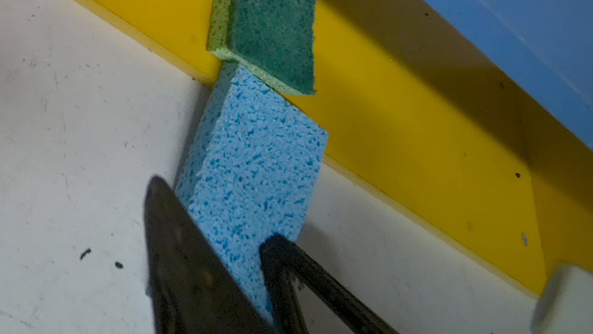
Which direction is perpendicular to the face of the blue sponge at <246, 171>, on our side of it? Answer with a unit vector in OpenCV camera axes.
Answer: (0.75, 0.14, -0.64)
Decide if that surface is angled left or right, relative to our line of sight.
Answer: Right
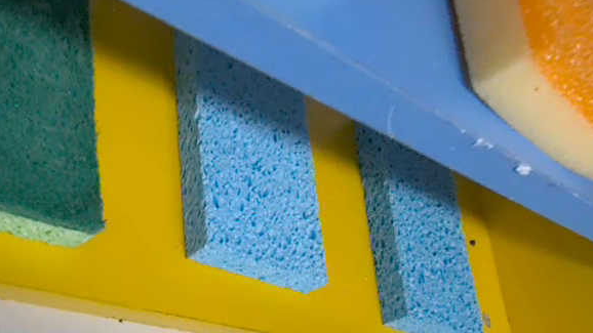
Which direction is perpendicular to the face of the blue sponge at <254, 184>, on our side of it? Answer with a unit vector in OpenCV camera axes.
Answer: (0.73, -0.42, -0.54)
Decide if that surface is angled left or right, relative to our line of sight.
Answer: Right
